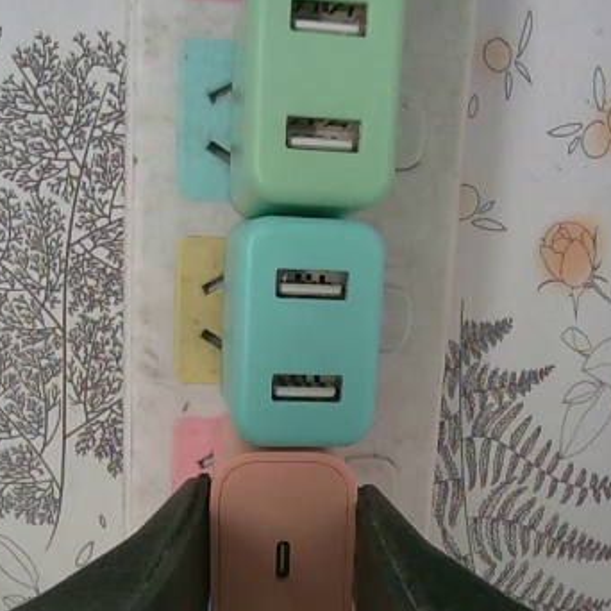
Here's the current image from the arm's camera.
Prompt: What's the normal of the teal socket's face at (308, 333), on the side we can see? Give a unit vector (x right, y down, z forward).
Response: [0.14, 0.07, -0.99]

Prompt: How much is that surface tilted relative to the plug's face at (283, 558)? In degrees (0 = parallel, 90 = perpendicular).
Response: 1°

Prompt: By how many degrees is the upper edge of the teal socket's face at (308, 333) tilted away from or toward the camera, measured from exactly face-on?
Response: 6° toward the camera

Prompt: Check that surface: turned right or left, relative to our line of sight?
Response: Right

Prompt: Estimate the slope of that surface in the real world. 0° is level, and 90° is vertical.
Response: 1°

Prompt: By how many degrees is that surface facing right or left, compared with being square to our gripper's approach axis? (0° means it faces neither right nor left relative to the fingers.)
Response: 9° right

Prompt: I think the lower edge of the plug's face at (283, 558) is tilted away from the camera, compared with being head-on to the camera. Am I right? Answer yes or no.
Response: Yes

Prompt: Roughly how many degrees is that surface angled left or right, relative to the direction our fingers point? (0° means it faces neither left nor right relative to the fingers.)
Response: 8° right

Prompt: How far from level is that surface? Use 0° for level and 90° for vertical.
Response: 1°

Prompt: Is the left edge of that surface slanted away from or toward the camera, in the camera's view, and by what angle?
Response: 6° toward the camera

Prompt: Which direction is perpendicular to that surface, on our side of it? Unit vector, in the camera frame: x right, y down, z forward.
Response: [0.13, 0.08, -0.99]

